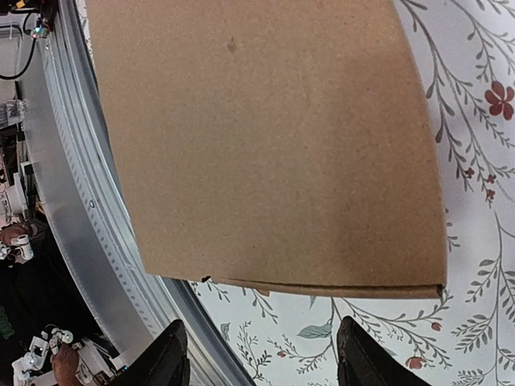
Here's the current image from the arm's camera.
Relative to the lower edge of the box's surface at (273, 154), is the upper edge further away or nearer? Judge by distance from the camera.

nearer

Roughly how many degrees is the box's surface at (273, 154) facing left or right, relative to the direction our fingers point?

33 degrees left

